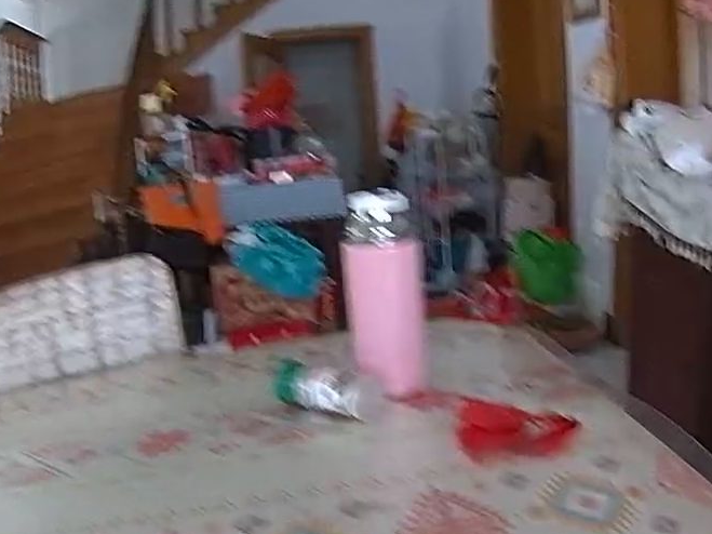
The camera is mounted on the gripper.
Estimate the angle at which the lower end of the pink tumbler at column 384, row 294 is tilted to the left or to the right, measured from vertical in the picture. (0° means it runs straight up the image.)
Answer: To the right by 4°.
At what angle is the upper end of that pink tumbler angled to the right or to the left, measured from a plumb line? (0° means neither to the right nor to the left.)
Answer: To the right by 1°.
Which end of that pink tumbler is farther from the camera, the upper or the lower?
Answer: The lower end.
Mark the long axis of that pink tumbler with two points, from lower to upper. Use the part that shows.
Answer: column 391, row 398 and column 377, row 191
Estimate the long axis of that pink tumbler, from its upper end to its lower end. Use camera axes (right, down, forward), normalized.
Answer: [0.08, 0.99, 0.12]
